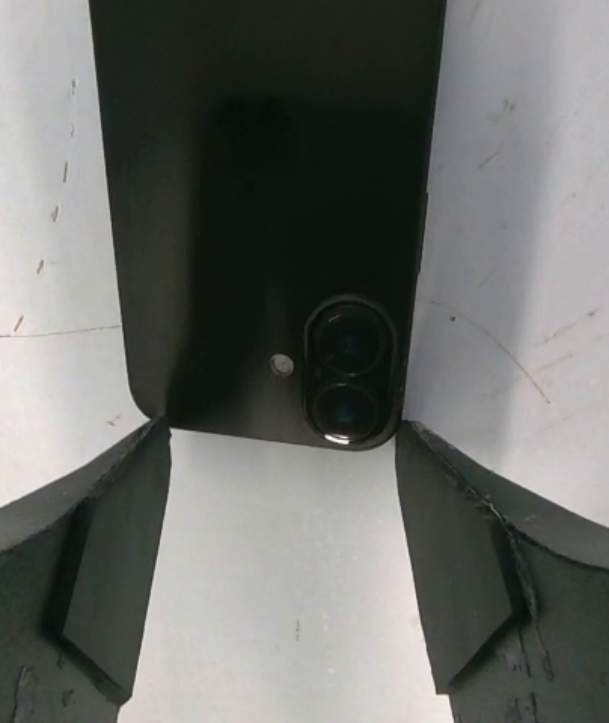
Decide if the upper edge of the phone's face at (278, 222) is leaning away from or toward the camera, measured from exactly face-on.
toward
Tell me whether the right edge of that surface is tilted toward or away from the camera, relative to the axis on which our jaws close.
toward
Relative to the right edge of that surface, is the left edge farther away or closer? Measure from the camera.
farther away
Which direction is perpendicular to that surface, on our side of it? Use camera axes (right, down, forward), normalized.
x=-0.21, y=0.40, z=-0.89
